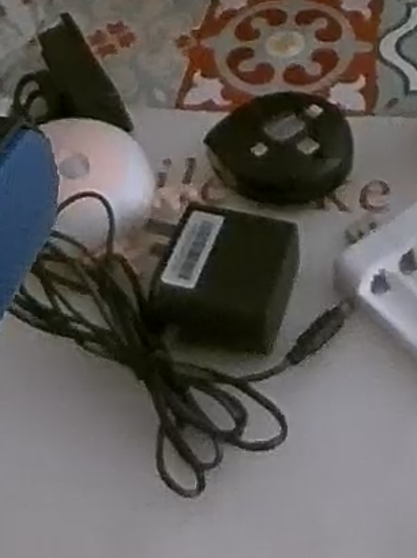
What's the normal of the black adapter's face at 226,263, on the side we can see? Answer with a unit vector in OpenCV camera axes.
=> (-0.03, -0.66, -0.76)
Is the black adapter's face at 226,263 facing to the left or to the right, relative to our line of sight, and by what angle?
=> to the left by 1 degree
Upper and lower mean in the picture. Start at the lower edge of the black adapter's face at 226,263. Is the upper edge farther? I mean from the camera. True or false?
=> true
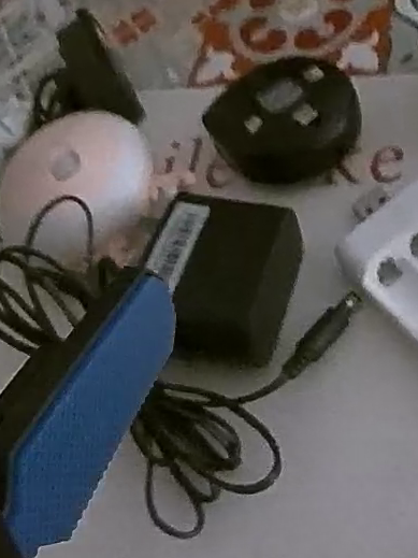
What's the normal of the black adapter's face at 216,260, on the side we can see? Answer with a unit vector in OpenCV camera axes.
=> (-0.23, -0.57, -0.79)
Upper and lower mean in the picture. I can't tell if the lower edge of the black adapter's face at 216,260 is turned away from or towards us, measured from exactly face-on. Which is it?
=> towards us
